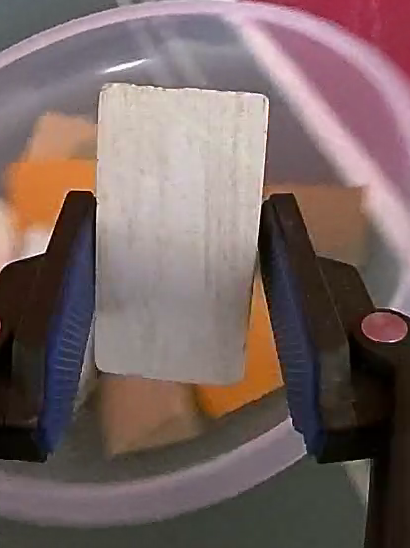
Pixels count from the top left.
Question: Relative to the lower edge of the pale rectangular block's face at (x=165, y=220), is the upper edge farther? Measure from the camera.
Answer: no

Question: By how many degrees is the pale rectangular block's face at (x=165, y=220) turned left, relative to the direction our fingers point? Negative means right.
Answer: 7

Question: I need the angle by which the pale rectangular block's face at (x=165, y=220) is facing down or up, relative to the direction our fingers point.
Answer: 13° up

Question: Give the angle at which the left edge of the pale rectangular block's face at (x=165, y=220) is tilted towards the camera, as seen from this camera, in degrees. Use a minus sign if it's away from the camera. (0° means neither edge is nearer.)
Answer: -8

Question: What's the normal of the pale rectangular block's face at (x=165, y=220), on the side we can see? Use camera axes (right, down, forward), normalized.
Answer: (-0.07, 0.39, -0.92)

